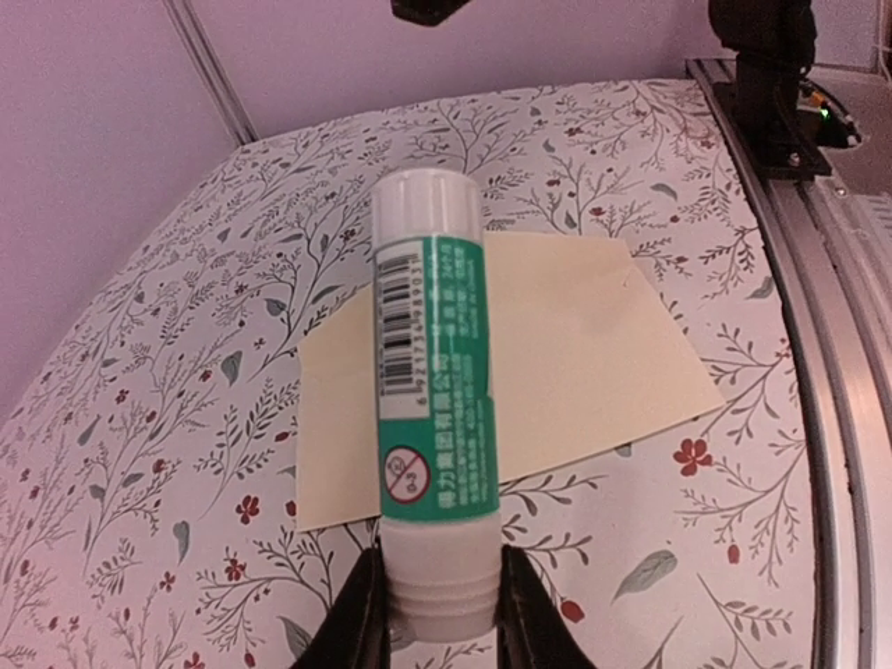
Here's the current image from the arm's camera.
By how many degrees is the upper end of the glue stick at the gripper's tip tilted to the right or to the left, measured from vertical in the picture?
2 deg to the left

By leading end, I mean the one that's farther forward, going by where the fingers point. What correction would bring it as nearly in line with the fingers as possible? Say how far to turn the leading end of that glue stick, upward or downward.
Turn it 54 deg downward

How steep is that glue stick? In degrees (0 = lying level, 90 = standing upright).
33 deg

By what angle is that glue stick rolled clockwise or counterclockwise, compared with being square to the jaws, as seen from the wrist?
3 deg counterclockwise

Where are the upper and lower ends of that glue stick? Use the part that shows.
x=424, y=168 and x=445, y=642

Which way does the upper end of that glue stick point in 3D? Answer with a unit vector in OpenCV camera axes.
[-0.05, -0.99, 0.17]

